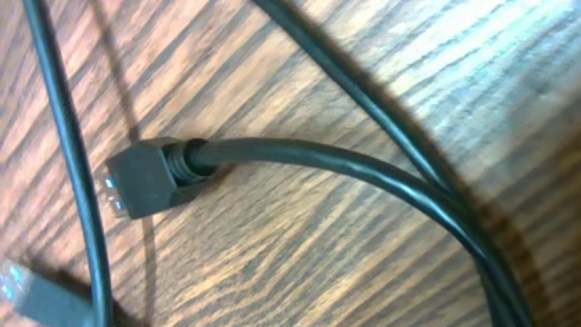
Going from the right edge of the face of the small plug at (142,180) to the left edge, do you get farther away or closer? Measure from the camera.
farther away
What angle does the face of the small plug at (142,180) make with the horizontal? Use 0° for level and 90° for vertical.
4°
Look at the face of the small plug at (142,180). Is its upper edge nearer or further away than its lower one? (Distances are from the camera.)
nearer
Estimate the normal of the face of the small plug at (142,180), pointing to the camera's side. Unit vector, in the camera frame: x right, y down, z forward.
[-0.61, 0.18, -0.77]
